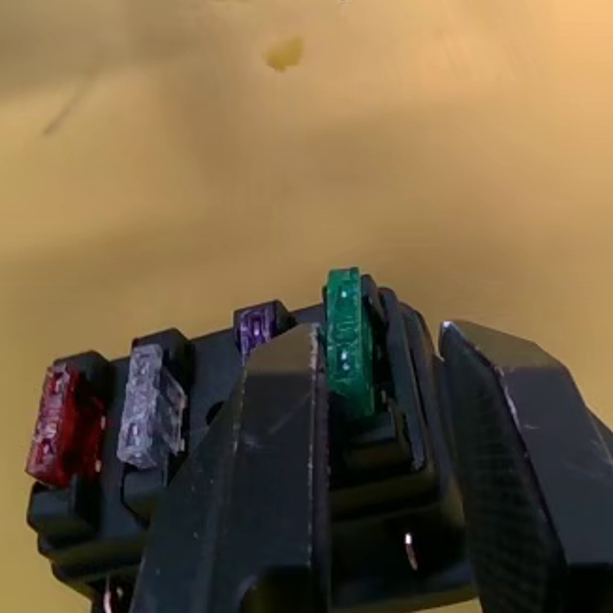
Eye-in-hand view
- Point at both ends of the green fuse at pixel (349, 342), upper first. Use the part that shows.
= (342, 268) and (355, 417)
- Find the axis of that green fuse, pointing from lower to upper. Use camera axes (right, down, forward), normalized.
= [-0.03, -0.74, 0.67]
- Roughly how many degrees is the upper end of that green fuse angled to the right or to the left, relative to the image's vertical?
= 5° to the left
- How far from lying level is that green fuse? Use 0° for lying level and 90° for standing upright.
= 12°
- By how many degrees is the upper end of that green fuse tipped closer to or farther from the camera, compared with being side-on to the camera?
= 40° farther from the camera
